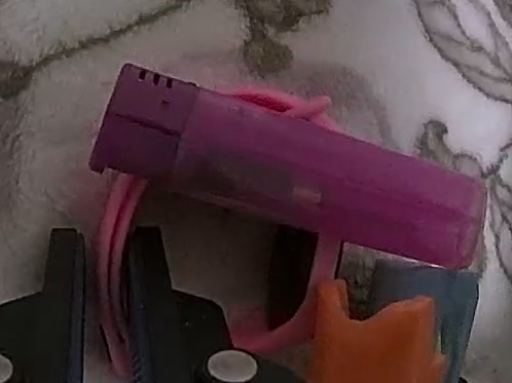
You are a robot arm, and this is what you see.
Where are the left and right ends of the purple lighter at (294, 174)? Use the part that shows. (104, 112) and (482, 234)
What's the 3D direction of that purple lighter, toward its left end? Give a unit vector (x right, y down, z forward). (-0.91, -0.29, -0.30)
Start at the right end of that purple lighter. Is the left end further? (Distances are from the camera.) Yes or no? no
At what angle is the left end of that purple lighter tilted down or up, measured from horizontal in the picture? up by 18 deg
